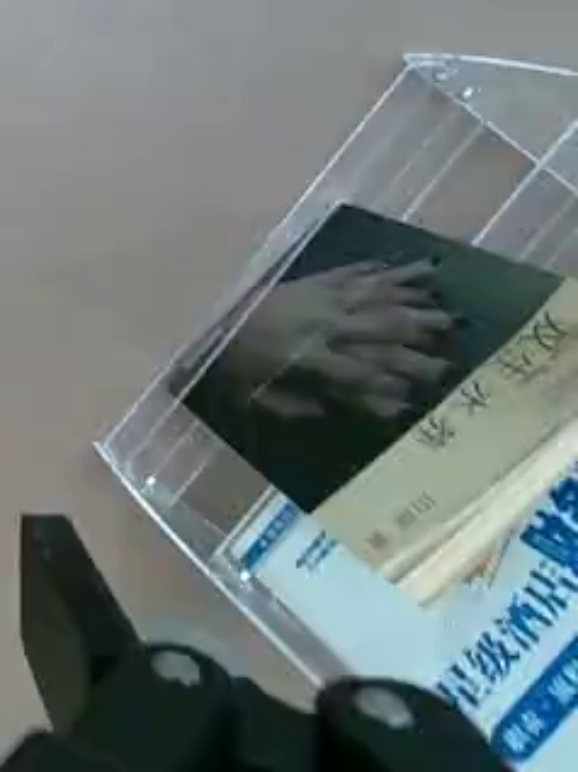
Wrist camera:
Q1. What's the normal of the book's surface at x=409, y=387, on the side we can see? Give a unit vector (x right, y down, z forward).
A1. x=-0.53, y=-0.56, z=-0.64

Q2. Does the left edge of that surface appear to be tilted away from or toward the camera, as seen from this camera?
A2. Away

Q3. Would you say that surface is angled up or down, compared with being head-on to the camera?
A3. Up

